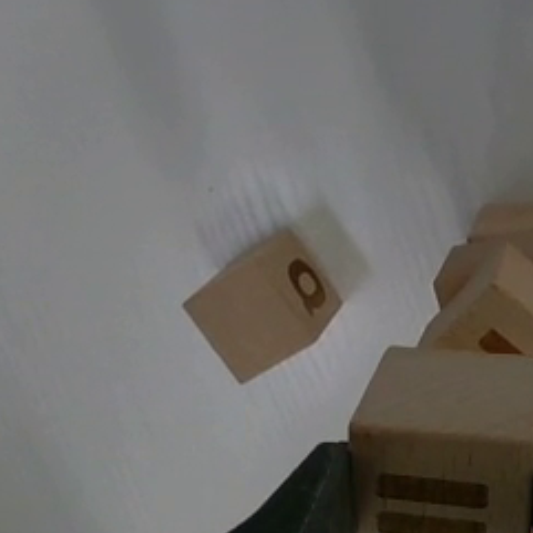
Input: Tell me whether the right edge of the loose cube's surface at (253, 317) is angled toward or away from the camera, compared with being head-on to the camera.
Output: toward
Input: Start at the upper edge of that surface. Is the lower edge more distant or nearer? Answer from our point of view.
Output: more distant
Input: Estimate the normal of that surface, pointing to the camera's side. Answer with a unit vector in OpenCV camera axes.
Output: (-0.32, 0.30, -0.90)
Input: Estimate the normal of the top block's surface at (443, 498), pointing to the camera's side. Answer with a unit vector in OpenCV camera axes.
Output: (-0.33, 0.33, -0.88)
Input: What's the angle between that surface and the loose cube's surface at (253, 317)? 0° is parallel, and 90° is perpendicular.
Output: 3 degrees
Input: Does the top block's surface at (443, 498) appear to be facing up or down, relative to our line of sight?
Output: down
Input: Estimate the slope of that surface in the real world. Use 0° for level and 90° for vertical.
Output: 1 degree
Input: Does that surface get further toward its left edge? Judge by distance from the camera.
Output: yes
